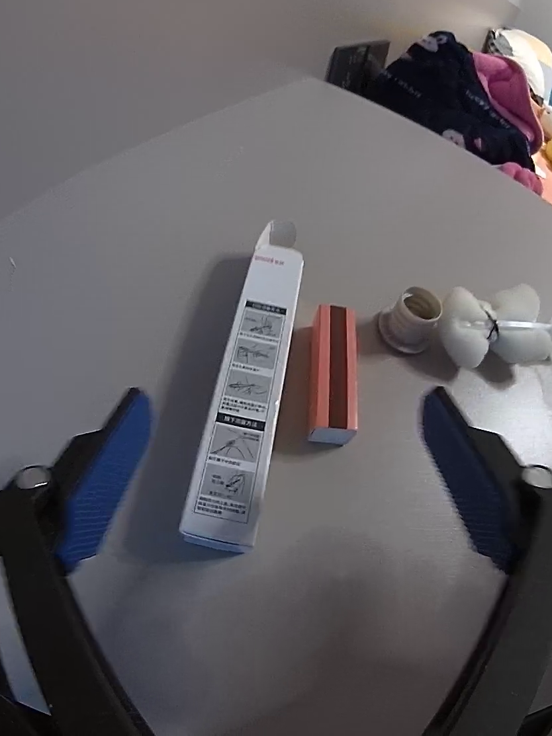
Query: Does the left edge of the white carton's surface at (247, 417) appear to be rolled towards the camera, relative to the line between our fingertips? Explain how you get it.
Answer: Normal (right, down, forward): x=0.14, y=-0.49, z=-0.86
Line between the fingertips: x=1.00, y=0.01, z=-0.01
Result: yes
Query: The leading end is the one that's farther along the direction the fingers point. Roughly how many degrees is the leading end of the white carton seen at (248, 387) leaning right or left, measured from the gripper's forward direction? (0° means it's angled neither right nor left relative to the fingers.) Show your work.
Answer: Ends: upper (283, 223); lower (217, 549)
Axis, lower to upper (right, down, forward): x=0.14, y=-0.85, z=0.51
Fingers: x=0.02, y=-0.42, z=0.91
Result: 9° right
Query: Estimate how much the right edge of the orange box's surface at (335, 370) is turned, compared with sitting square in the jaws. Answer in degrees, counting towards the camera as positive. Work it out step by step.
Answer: Normal (right, down, forward): x=0.05, y=-0.49, z=-0.87
Line between the fingertips: x=1.00, y=0.01, z=-0.01
Result: -4
